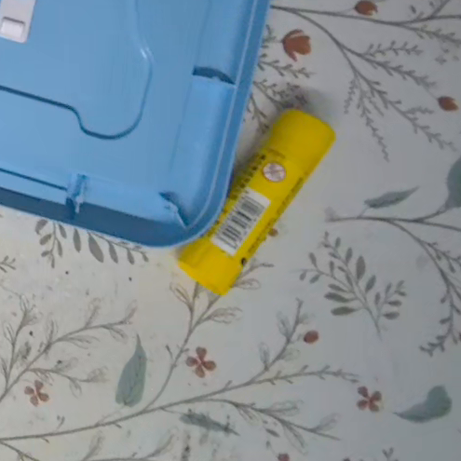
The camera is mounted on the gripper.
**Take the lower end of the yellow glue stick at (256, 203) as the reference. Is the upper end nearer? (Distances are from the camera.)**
no

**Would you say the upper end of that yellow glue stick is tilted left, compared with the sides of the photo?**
no

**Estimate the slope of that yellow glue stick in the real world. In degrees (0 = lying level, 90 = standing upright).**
1 degree

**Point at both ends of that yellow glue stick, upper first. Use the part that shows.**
(315, 117) and (200, 284)

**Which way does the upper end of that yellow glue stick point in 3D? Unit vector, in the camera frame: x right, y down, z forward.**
[0.53, -0.82, 0.23]

